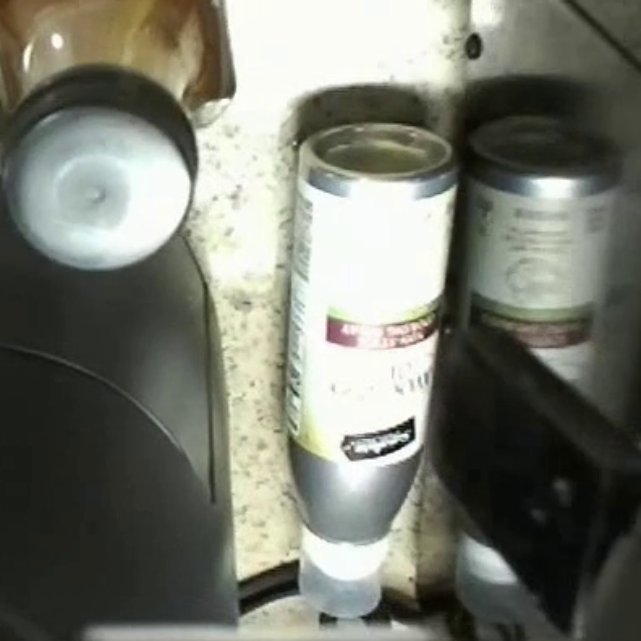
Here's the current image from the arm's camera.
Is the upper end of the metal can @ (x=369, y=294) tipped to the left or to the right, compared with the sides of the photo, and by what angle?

5 degrees right

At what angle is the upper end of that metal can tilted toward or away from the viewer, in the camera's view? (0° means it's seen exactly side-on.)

32 degrees toward

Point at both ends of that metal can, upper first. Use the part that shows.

(x=384, y=124) and (x=354, y=464)

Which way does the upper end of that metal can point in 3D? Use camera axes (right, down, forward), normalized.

(0.06, -0.84, -0.55)

